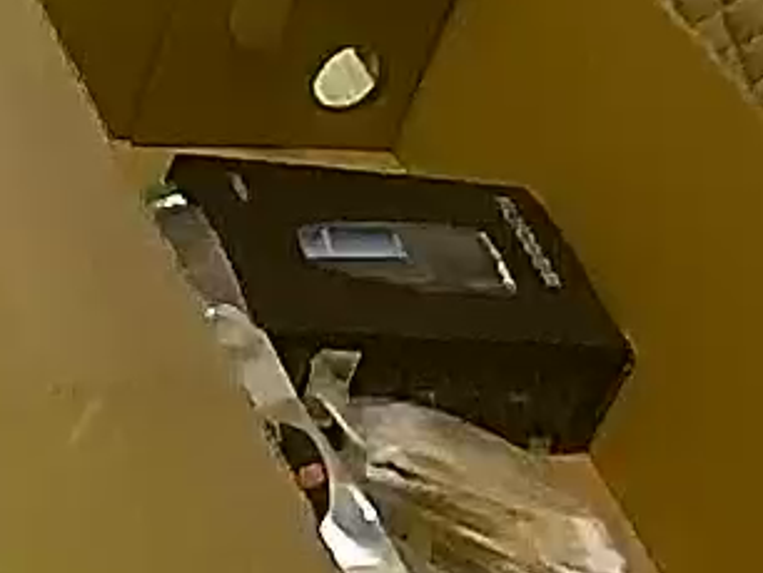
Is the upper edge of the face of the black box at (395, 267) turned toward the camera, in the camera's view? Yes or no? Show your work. Normal (right, down, forward): x=0.36, y=-0.74, z=-0.57
Result: no
